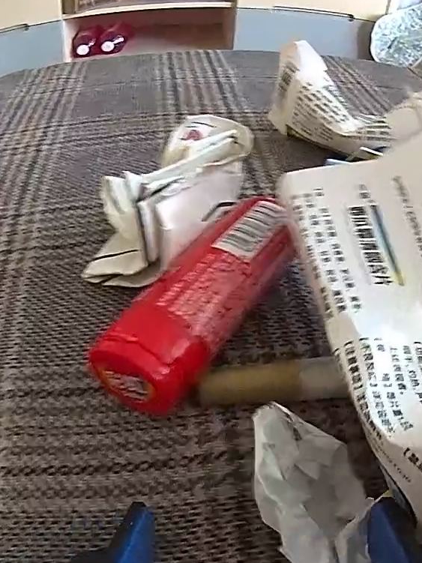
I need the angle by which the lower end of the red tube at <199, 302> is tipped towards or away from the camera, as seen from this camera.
36° towards

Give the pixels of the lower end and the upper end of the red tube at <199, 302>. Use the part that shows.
<119, 400> and <284, 208>

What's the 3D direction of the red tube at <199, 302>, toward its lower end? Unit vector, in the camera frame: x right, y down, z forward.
x=-0.53, y=0.61, z=-0.59

